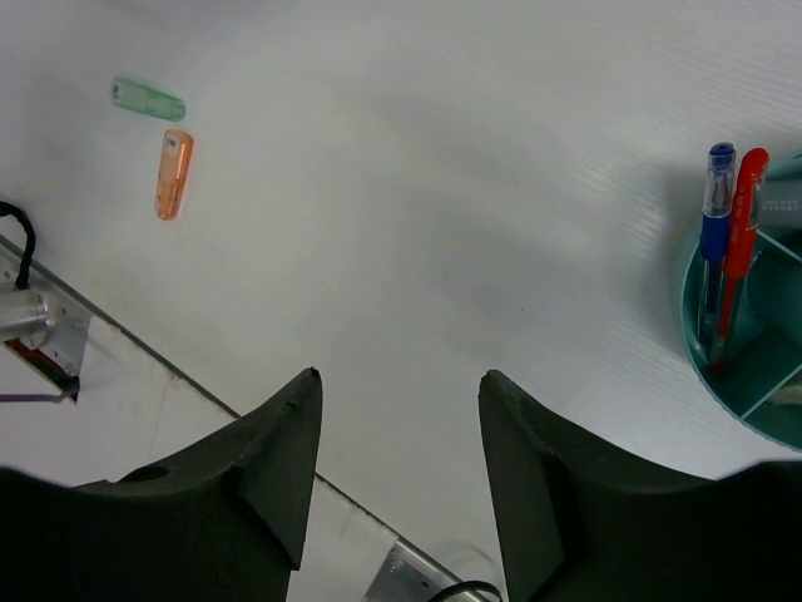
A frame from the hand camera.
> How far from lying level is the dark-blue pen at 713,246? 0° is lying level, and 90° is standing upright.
38 deg.
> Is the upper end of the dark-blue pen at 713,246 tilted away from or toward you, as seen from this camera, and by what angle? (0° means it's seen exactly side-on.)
Toward by 44 deg.
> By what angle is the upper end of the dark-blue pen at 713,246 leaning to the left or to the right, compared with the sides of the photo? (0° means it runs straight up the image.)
Right by 6 deg.
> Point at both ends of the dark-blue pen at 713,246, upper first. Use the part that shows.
723,143 and 704,344
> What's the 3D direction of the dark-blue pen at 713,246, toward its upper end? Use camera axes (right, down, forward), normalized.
[-0.35, -0.67, -0.66]
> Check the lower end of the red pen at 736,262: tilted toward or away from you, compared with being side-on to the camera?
Away.
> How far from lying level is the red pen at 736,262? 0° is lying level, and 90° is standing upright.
38 deg.
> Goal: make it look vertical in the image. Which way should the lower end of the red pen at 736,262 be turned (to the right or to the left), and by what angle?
Turn it right by 10 deg.
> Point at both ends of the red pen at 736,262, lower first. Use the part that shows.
718,370 and 756,148
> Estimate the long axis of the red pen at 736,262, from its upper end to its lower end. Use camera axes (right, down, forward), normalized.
[0.34, 0.67, 0.66]
